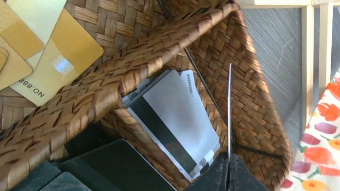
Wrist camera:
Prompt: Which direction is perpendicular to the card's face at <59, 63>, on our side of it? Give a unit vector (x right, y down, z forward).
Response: [0.48, 0.12, -0.87]

